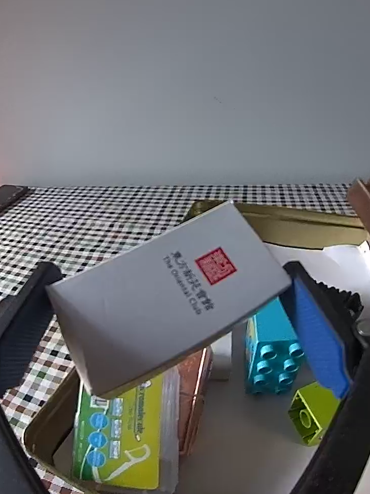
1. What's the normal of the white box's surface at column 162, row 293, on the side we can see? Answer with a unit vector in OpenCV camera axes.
x=0.04, y=-0.40, z=-0.92
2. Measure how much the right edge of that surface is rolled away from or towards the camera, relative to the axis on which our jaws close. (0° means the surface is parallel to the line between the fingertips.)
Towards by 1 deg
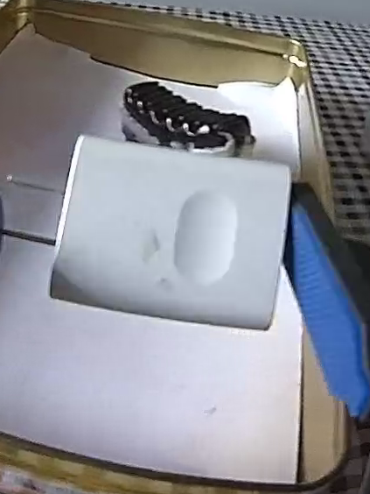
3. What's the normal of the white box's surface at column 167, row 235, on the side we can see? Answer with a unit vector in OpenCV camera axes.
x=0.07, y=-0.06, z=-1.00
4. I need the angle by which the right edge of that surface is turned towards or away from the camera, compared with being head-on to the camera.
Away by 2 deg
